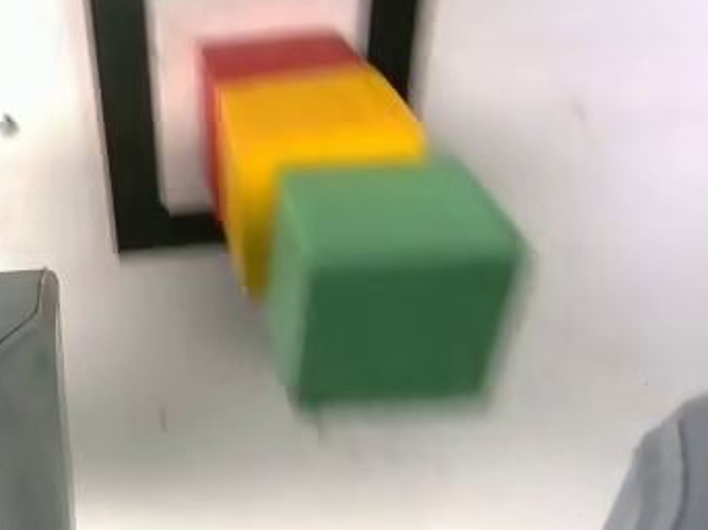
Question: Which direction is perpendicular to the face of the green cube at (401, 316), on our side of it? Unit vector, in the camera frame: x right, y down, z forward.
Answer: (0.22, 0.54, -0.81)

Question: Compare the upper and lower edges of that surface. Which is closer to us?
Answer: upper

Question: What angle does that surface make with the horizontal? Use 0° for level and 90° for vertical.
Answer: 2 deg

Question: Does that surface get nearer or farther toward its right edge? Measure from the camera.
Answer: farther

